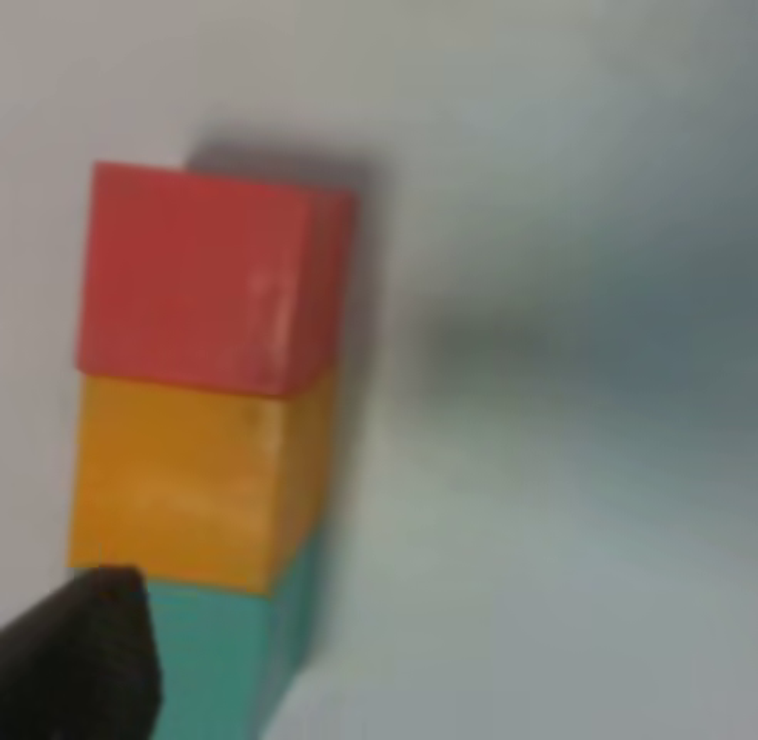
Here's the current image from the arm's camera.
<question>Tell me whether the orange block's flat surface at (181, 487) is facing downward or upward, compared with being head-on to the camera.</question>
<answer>downward</answer>
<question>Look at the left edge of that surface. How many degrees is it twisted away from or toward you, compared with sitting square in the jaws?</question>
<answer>away from me by 4°</answer>
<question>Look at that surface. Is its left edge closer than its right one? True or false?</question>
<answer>false</answer>
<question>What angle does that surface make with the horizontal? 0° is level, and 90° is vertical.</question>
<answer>3°</answer>
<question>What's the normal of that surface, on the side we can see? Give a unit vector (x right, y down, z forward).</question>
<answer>(-0.16, 0.11, -0.98)</answer>
